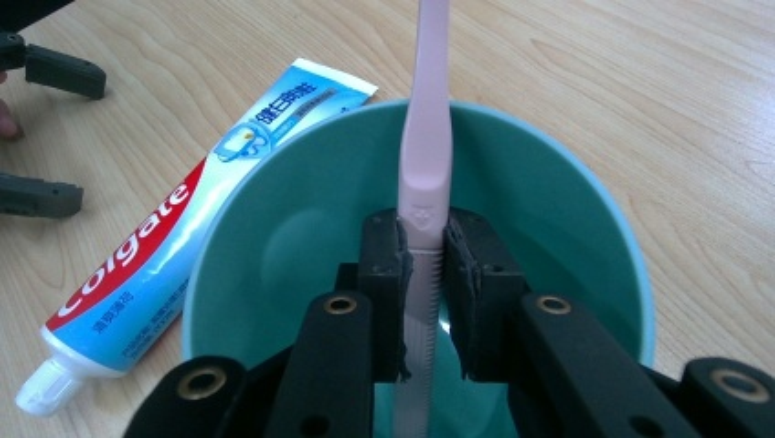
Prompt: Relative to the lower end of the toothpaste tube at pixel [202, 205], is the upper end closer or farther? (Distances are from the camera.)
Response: farther

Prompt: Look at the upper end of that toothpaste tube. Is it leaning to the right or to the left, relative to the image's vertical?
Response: to the right

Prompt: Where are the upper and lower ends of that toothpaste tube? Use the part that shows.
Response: [333, 46] and [31, 413]

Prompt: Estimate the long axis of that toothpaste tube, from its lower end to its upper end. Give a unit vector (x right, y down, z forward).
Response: (0.44, -0.79, 0.43)

